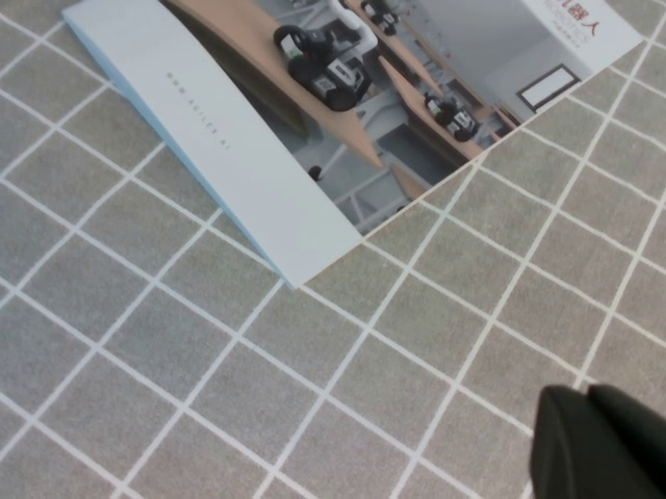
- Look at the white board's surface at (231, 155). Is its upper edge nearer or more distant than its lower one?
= More distant
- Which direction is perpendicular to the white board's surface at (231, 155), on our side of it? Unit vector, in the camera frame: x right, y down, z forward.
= (0.12, -0.39, -0.91)
